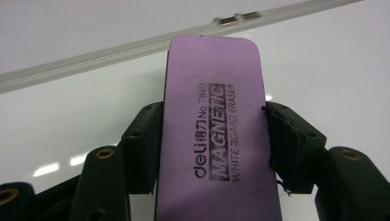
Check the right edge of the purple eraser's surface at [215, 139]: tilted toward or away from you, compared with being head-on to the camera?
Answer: away from me
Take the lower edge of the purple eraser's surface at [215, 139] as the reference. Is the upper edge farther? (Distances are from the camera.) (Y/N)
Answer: Y
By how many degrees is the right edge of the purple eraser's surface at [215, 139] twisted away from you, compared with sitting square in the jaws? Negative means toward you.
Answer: 6
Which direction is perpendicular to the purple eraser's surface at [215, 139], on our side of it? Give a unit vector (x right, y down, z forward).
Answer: [0.10, -0.41, -0.91]
